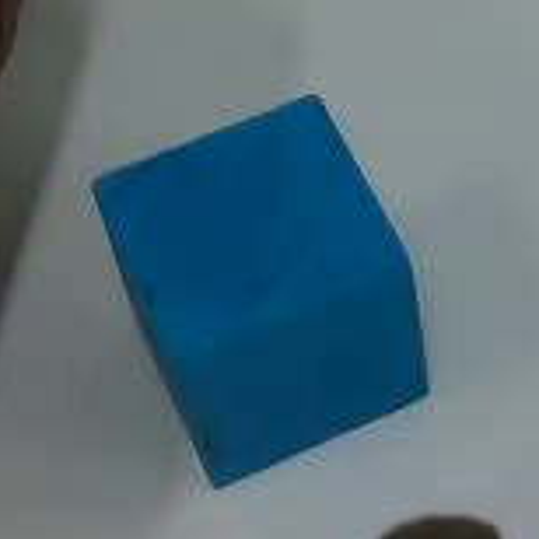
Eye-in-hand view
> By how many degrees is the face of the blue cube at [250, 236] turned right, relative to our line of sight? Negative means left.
-10
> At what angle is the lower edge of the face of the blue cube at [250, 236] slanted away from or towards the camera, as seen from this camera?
35 degrees towards.
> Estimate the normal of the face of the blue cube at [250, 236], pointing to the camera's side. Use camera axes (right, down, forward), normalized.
(-0.13, -0.56, -0.82)
